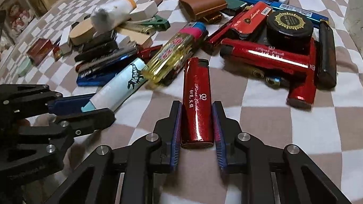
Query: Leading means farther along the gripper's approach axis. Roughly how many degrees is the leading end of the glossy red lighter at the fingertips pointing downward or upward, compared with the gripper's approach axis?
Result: 34° upward
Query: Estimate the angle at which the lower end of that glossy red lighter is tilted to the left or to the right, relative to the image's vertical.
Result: 0°
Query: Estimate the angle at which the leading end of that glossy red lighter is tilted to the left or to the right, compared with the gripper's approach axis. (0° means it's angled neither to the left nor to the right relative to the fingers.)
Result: 0°
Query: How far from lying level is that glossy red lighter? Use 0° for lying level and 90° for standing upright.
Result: 1°
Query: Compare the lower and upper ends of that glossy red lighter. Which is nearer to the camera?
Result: the lower end
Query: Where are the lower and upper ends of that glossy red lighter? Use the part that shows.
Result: x=197, y=148 and x=197, y=57
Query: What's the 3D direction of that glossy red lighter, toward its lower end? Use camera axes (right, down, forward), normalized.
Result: [-0.05, 0.88, -0.47]
